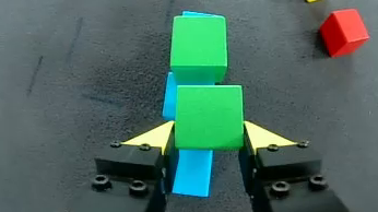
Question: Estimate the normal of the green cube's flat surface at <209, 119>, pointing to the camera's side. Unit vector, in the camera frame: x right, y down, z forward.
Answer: [-0.08, -0.21, -0.98]

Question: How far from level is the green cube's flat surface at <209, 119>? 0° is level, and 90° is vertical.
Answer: 2 degrees

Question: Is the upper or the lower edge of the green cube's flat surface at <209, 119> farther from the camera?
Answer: Upper

